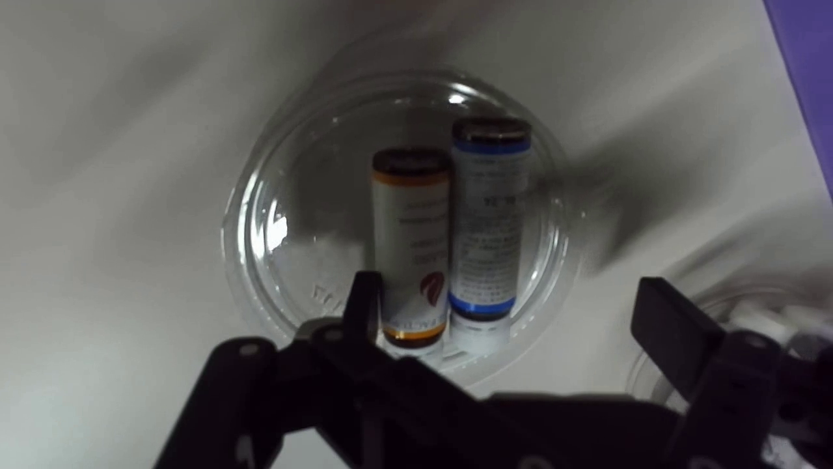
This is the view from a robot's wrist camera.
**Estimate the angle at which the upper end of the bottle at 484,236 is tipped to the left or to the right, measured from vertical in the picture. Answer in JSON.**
{"direction": "right", "degrees": 5}

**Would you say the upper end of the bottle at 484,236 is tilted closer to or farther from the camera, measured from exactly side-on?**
closer

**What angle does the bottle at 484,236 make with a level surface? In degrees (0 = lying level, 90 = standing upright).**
0°

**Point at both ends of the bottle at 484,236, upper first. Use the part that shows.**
495,117 and 474,353

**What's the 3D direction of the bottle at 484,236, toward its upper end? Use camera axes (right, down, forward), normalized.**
x=0.02, y=-0.92, z=-0.40

